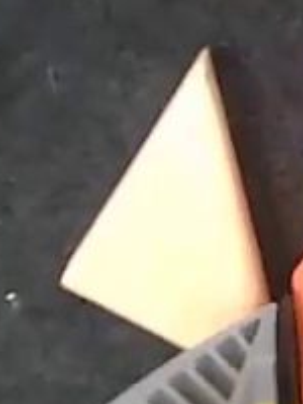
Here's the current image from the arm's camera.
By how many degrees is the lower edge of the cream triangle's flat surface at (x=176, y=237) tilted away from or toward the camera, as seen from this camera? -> Away by 24 deg.
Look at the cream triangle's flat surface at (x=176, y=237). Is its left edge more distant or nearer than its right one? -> More distant.
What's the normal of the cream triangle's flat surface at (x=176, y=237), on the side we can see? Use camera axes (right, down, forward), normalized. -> (-0.19, 0.36, -0.91)
